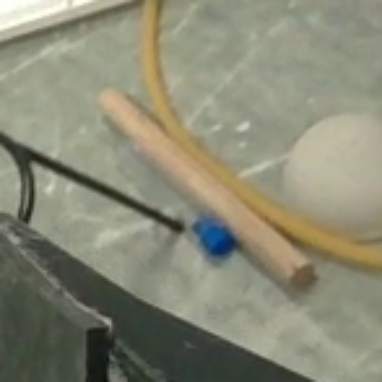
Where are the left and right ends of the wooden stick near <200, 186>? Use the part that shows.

<99, 95> and <308, 283>

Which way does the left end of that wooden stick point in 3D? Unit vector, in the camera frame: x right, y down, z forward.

[-0.59, -0.57, 0.57]

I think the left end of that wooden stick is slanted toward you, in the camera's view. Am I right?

No

